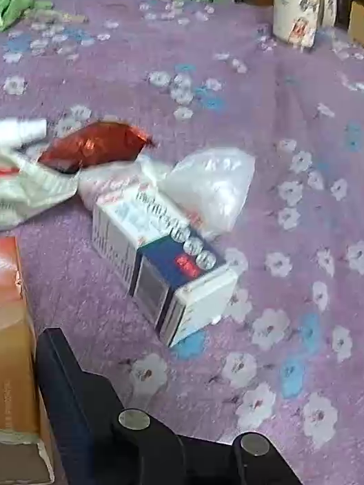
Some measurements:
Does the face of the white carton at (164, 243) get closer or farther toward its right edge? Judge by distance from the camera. Farther.
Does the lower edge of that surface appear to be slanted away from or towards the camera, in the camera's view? Towards.
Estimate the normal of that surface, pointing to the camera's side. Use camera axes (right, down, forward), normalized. (0.19, -0.70, -0.69)
